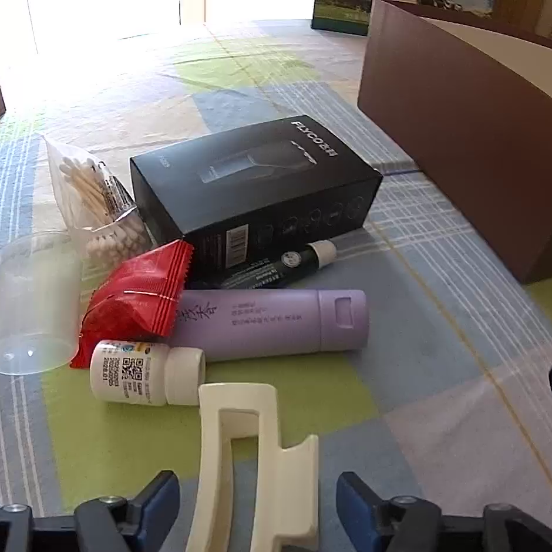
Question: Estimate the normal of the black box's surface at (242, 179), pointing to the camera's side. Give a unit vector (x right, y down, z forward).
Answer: (0.12, -0.63, -0.77)

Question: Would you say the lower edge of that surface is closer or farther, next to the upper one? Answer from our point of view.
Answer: closer

